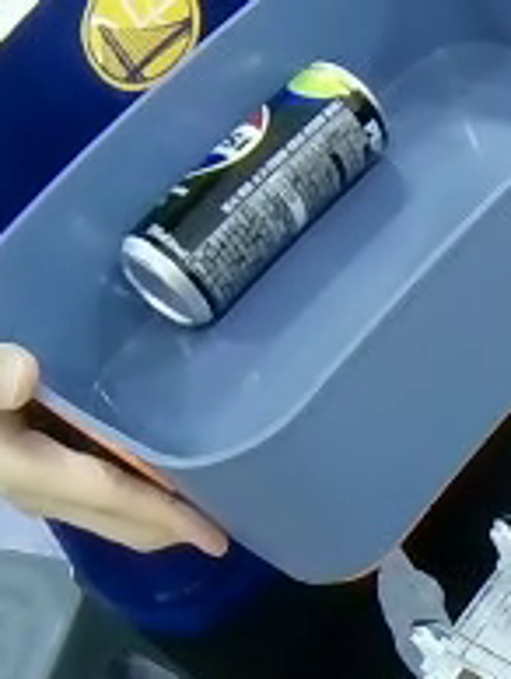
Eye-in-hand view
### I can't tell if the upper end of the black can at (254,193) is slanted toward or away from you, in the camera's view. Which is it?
away

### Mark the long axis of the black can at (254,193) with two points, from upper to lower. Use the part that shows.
(363,86) and (150,305)

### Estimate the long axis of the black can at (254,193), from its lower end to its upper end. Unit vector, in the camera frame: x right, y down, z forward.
(0.63, -0.73, 0.28)

